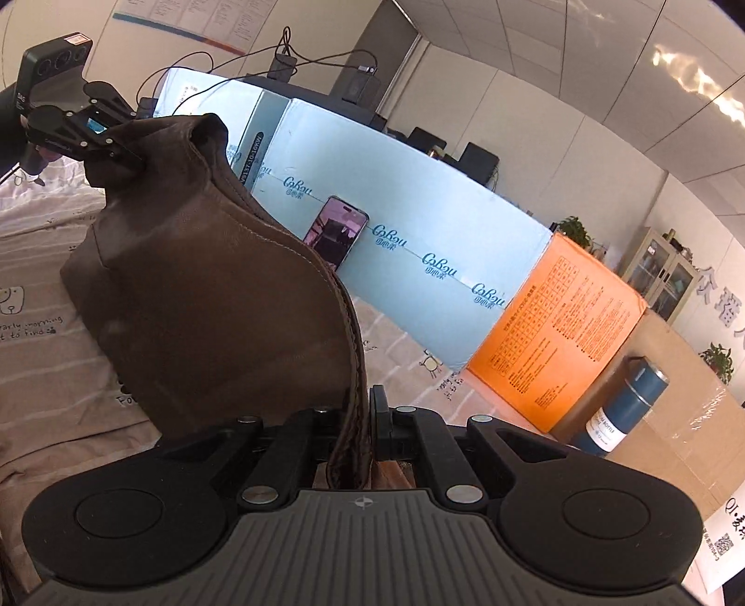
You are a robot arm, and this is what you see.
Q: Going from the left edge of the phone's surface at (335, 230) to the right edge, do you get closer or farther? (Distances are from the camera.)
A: closer
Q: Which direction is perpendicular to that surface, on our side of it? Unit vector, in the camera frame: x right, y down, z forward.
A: x=-0.24, y=0.02, z=-0.97
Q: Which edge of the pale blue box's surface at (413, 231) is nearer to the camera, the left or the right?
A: the right edge
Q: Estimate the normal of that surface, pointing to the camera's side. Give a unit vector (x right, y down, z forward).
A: x=-0.27, y=0.26, z=-0.93
